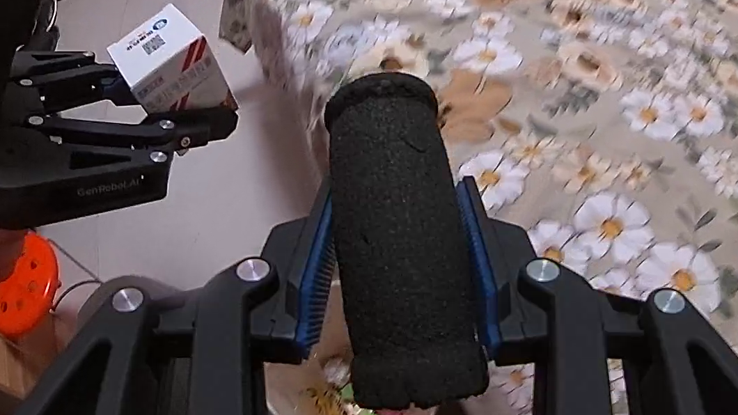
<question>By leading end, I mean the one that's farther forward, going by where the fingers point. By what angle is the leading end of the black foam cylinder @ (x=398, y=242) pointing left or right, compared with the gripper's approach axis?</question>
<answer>9° left</answer>
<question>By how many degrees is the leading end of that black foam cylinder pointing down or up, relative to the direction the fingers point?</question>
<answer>34° up</answer>
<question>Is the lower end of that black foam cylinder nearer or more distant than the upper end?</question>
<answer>nearer</answer>
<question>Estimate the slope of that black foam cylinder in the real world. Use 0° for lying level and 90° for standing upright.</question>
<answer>9°</answer>
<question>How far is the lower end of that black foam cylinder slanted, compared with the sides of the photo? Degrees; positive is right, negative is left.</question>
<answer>8</answer>
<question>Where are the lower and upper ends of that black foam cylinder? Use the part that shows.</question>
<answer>(x=422, y=407) and (x=376, y=73)</answer>
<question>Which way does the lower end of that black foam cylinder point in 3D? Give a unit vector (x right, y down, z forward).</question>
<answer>[0.09, 0.90, -0.42]</answer>
